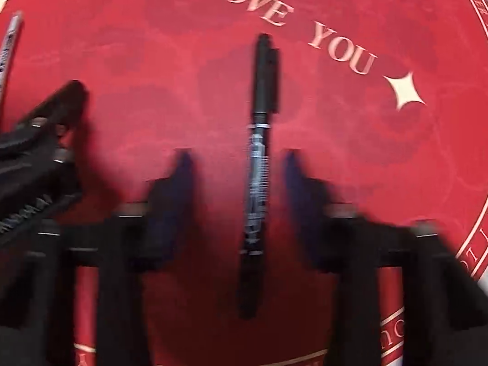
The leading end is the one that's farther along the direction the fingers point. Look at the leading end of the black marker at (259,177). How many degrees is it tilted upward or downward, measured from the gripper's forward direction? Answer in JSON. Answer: {"direction": "up", "degrees": 51}
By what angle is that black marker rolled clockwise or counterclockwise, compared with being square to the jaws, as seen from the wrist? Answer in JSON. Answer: {"direction": "CW", "degrees": 7}
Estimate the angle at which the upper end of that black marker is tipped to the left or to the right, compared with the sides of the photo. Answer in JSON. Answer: {"direction": "right", "degrees": 5}
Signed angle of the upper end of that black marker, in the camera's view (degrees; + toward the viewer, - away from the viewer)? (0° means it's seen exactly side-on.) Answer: -7
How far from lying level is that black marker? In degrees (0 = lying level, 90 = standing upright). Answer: 2 degrees
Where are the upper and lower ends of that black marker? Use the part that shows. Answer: (267,34) and (245,318)
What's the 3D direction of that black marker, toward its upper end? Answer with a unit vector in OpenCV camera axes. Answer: (0.09, -0.99, 0.07)
